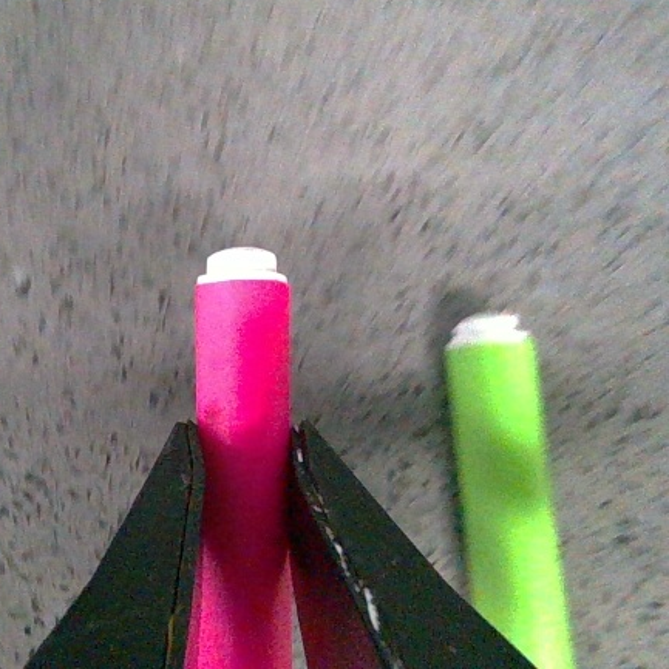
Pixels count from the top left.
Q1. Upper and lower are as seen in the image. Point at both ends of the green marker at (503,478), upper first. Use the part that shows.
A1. (481,315) and (529,667)

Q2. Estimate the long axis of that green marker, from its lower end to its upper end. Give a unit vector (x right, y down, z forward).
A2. (-0.07, -0.98, 0.18)

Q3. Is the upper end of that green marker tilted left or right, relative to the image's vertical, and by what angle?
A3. 8 degrees left

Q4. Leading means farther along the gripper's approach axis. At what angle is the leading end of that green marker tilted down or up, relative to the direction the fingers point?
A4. 46 degrees up

